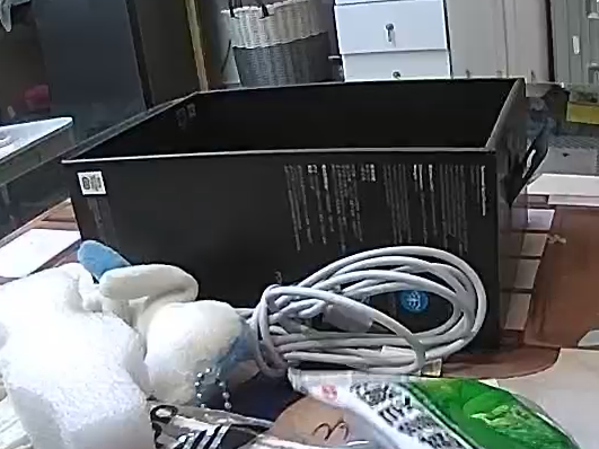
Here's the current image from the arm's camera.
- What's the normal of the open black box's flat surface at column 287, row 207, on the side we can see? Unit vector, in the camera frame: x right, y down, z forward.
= x=-0.37, y=0.35, z=-0.86
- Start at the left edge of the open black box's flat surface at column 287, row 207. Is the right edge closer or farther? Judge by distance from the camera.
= Closer
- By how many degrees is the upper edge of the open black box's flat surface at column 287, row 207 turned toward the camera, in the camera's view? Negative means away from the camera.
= 21
